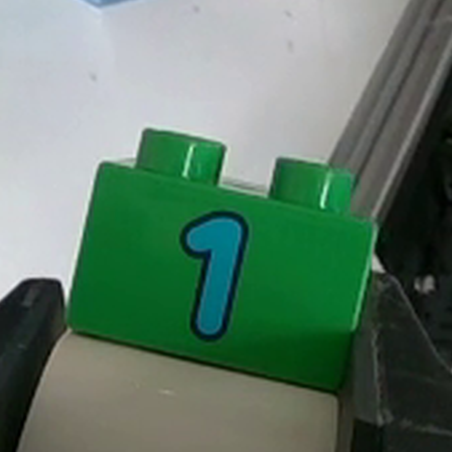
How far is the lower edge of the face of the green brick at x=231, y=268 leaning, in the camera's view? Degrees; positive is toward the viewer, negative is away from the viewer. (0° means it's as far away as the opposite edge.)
-7
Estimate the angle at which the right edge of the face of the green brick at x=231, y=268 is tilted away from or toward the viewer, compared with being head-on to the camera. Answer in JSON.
{"direction": "toward", "degrees": 3}
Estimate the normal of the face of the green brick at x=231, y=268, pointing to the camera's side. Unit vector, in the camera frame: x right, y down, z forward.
x=-0.05, y=0.08, z=-1.00
